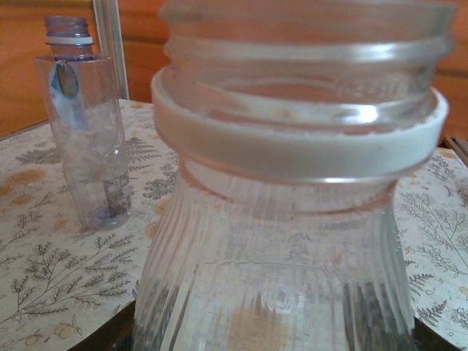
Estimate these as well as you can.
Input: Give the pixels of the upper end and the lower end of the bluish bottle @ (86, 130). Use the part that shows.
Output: (62, 16) and (108, 228)
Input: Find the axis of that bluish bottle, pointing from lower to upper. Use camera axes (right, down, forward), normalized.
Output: [0.00, -0.91, -0.41]
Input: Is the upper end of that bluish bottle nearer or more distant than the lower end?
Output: nearer
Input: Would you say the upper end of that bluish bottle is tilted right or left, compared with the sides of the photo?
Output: left
